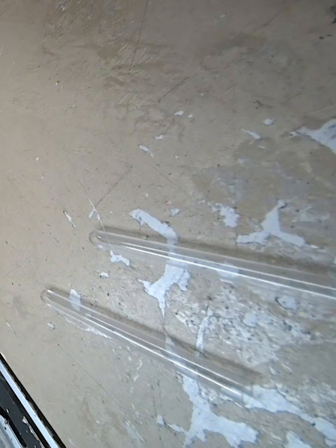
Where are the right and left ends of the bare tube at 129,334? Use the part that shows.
253,392 and 42,294
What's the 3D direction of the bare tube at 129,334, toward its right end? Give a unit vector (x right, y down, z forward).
(0.92, 0.13, -0.37)
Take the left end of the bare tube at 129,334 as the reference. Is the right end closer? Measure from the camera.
Yes.
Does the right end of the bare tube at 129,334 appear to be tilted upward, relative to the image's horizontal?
No.
